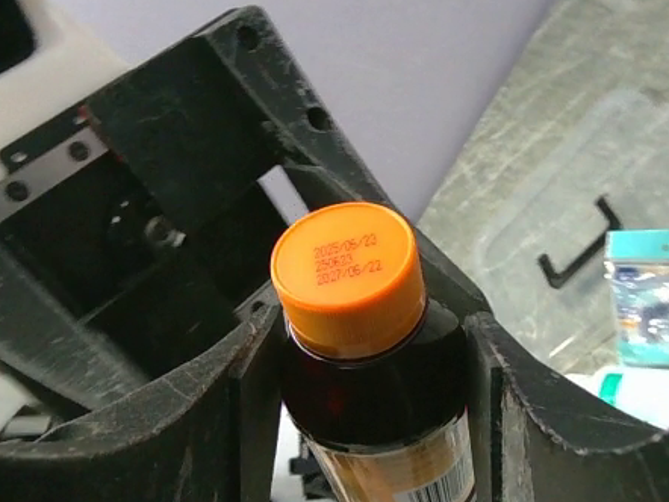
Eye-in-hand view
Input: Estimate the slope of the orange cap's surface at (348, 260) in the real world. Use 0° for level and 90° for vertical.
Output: 47°
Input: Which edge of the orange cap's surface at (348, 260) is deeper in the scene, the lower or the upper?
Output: upper
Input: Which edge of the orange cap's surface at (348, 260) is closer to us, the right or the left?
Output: right
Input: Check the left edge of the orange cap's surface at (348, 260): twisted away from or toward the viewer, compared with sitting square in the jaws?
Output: away
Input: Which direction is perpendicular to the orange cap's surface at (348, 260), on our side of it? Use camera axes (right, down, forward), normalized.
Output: (-0.22, -0.67, -0.71)
